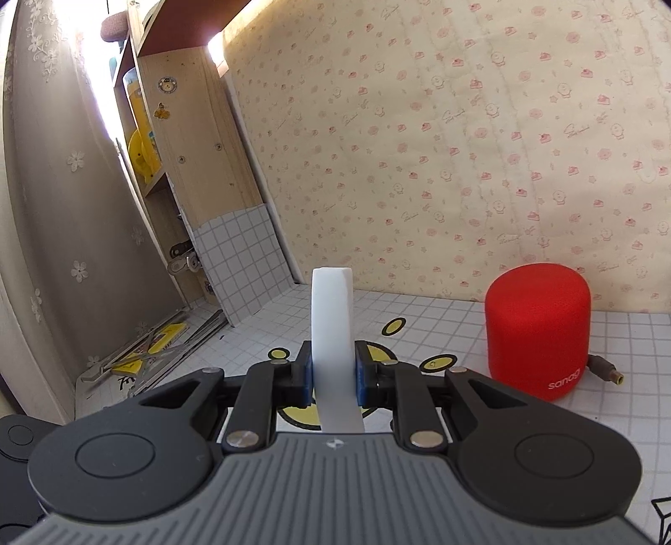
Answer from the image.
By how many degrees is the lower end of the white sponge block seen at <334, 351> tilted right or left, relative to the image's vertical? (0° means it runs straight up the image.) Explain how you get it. Ends: lower <337, 434>; upper <331, 267>
Result: right by 2°
